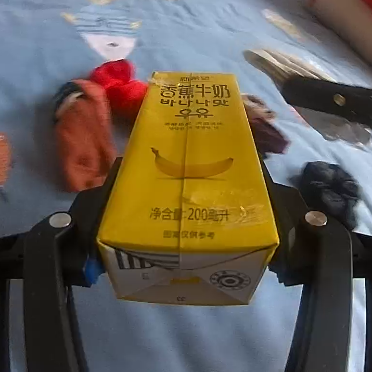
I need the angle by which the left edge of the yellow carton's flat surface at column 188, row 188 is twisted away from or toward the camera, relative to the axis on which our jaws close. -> 1 deg away.
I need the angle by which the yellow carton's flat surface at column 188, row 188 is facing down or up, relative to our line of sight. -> 45 deg up.
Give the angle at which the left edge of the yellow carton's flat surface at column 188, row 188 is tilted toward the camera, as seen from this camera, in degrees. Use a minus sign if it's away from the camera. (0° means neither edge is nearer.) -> -1
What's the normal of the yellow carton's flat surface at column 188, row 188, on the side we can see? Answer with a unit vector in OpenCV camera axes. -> [-0.01, -0.71, -0.70]
